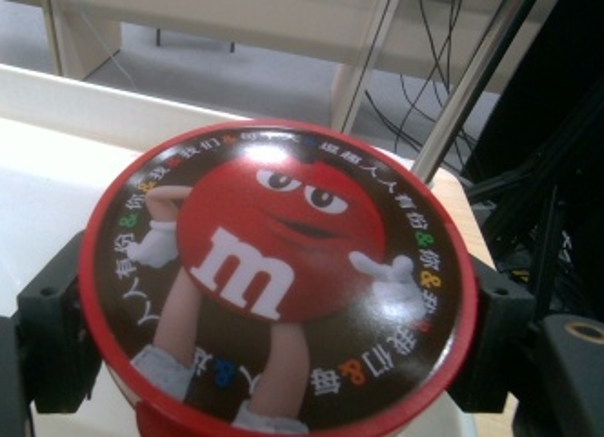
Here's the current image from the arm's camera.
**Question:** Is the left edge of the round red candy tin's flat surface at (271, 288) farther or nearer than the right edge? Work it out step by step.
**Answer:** Normal (right, down, forward): x=0.18, y=-0.62, z=-0.76
Result: Nearer.

